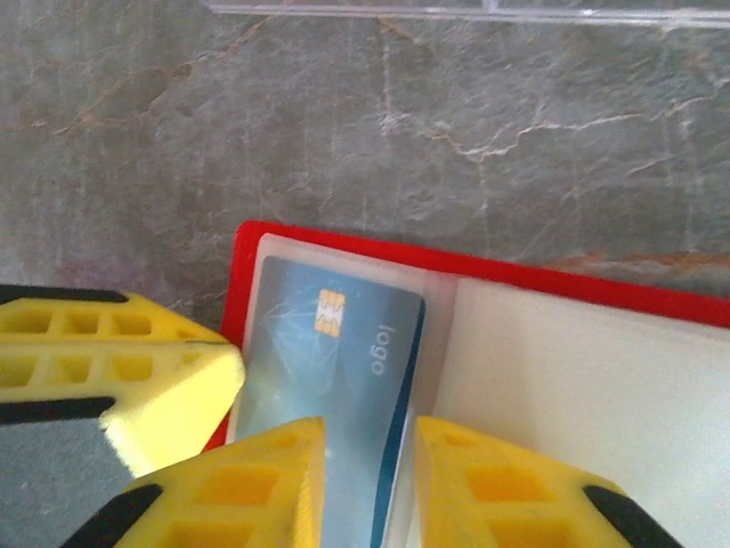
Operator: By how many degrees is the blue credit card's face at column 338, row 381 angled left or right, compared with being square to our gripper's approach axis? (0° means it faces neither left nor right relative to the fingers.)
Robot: 35° left
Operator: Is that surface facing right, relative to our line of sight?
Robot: Nope
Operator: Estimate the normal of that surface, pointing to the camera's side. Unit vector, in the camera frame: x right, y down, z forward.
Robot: (-0.54, -0.04, -0.84)
